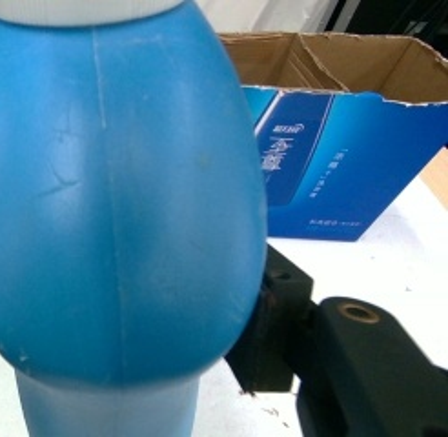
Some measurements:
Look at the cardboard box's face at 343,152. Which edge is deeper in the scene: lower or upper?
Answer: the lower edge
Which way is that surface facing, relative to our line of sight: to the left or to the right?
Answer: to the right
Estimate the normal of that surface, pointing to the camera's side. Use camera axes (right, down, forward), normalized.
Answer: [0.17, 0.75, -0.64]
